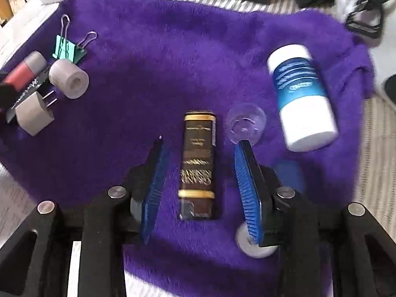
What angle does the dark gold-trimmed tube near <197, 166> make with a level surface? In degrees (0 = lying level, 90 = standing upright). 0°
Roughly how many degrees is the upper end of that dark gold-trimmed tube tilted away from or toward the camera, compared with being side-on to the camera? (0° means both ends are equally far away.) 16° away from the camera
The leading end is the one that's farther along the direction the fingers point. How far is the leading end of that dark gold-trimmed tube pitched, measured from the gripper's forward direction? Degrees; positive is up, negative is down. 40
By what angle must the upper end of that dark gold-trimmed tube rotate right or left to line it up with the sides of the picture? turn it 3° left
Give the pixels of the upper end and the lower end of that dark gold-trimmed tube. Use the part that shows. <200, 111> and <194, 221>
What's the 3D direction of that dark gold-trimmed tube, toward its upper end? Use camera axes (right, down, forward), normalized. (0.06, -0.94, 0.34)
